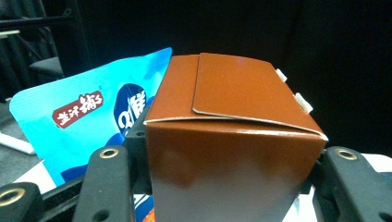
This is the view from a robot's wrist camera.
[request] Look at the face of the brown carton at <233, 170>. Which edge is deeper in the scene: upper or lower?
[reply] lower
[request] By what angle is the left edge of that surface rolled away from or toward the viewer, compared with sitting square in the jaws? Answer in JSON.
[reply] {"direction": "away", "degrees": 1}
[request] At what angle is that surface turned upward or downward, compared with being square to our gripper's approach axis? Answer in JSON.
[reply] {"direction": "down", "degrees": 15}
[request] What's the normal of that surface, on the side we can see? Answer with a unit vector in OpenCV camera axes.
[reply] [-0.01, 0.53, -0.85]
